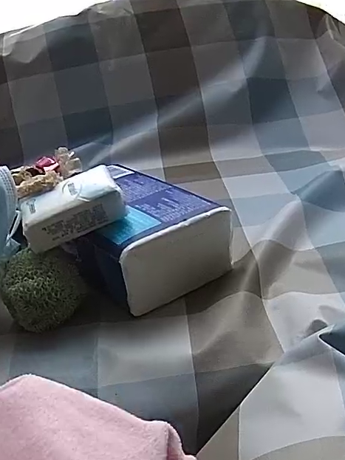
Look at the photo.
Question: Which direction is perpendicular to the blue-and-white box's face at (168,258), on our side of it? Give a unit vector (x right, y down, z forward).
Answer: x=0.58, y=0.29, z=-0.76

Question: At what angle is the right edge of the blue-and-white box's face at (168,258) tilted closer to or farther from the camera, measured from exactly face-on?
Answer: 37 deg farther from the camera

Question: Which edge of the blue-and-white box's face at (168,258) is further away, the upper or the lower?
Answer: the lower edge

